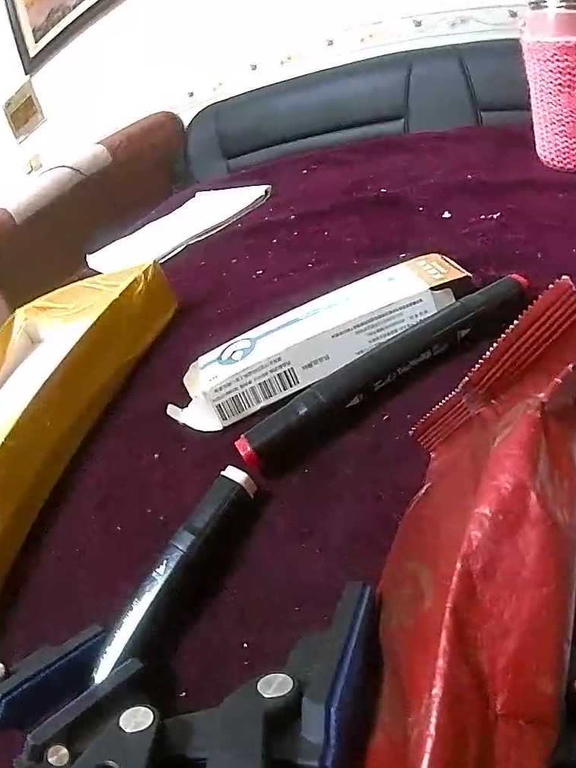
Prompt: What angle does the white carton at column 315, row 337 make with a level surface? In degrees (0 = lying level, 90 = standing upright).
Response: 1 degree

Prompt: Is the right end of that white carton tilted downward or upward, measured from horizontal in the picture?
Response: up

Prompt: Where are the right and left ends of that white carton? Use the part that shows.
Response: column 465, row 266 and column 172, row 422

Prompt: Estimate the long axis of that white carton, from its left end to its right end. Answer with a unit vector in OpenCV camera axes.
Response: [0.87, -0.49, 0.01]

